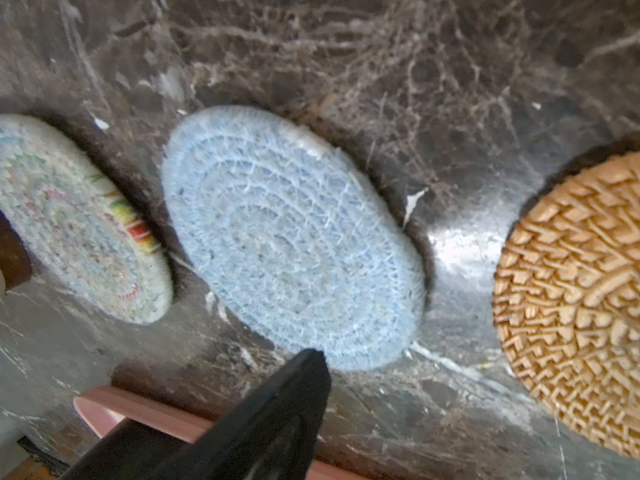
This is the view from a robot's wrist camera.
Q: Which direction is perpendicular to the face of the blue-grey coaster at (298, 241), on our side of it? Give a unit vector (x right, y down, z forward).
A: (-0.61, 0.55, -0.56)
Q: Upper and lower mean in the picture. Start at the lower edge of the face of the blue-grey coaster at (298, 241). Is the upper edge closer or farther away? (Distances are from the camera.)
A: Closer
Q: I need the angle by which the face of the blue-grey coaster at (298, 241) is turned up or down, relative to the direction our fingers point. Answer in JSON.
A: {"direction": "none", "degrees": 0}
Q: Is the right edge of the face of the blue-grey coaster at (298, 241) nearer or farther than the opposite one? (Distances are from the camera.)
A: Nearer
